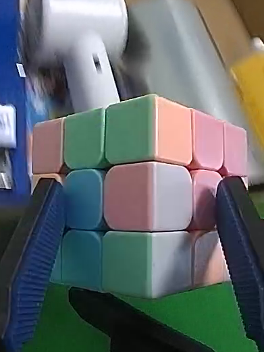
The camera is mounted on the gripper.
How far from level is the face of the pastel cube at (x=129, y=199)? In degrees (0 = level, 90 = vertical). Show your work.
Normal (right, down, forward): [-0.65, -0.01, -0.76]
Up: [0.40, -0.46, -0.79]
Result: 70 deg

